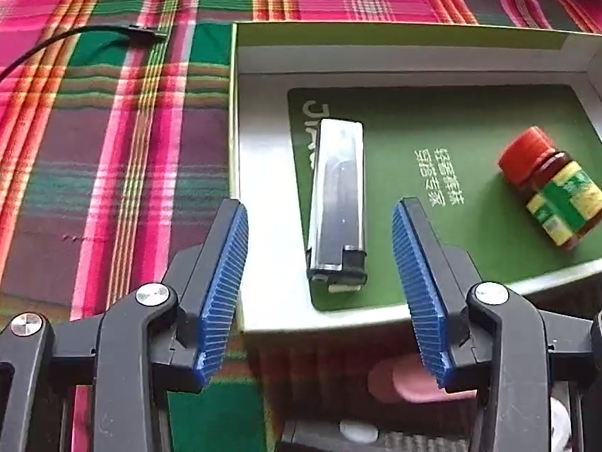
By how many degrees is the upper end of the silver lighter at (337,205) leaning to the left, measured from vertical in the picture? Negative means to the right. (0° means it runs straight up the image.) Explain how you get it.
Ends: upper (340,118); lower (334,292)
Result: -2

